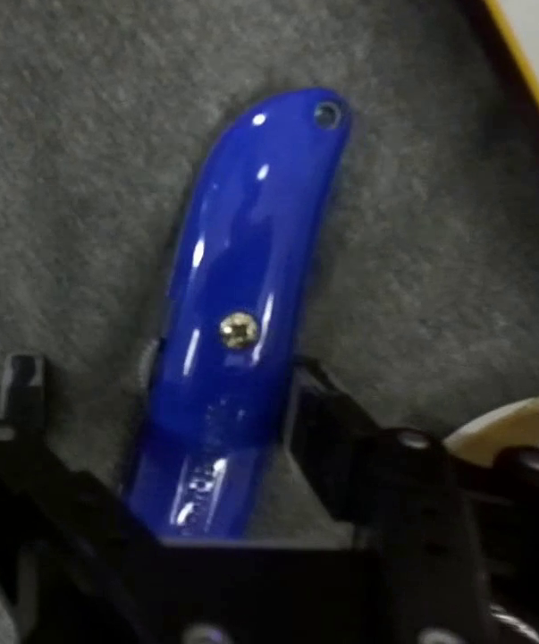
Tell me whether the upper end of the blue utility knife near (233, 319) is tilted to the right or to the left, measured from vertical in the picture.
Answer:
right
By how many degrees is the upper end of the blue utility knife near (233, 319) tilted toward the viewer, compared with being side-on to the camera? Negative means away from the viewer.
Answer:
6
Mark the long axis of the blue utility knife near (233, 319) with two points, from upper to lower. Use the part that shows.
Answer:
(293, 84) and (175, 542)
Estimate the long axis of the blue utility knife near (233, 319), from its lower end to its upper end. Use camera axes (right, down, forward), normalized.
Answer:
x=0.24, y=-0.97, z=-0.08
